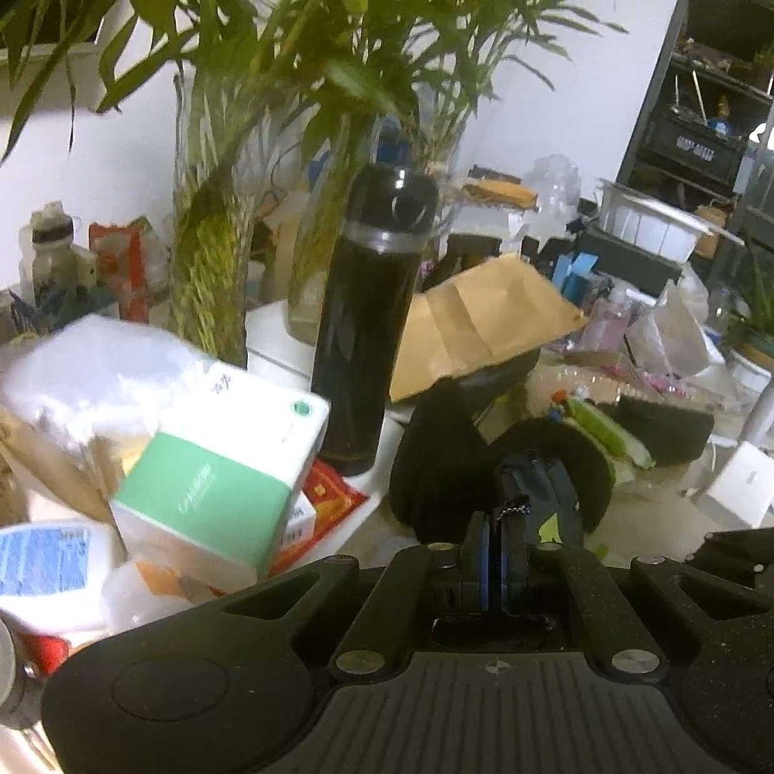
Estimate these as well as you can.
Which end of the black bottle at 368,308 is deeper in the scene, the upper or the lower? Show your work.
Ends: upper 404,144; lower 344,476
Axis, lower to upper (right, down, forward): [0.16, -0.86, -0.48]
Result: the lower end
